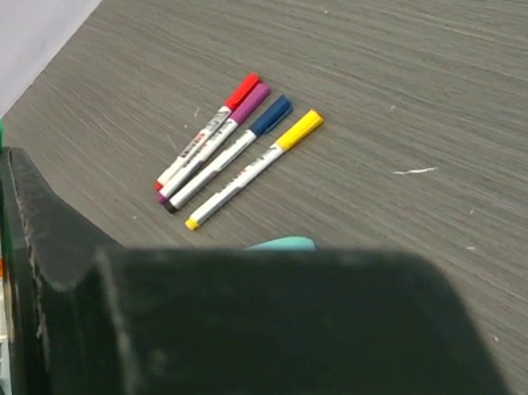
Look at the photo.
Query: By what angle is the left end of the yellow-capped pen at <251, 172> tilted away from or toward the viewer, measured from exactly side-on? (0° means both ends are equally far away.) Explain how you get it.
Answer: Ends: left <187, 226>; right <318, 114>
Axis, right to left (right, down, forward): (-0.73, 0.68, -0.03)
Result: 3 degrees toward
